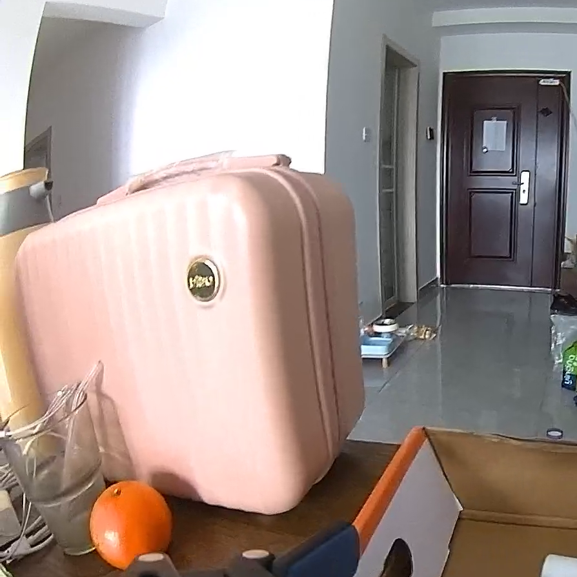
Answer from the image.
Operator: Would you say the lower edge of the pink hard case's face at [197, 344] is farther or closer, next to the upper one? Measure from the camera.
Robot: Farther
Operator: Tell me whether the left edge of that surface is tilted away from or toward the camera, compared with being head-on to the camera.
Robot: Away
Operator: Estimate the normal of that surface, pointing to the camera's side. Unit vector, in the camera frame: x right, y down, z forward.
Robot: (-0.46, 0.23, -0.86)
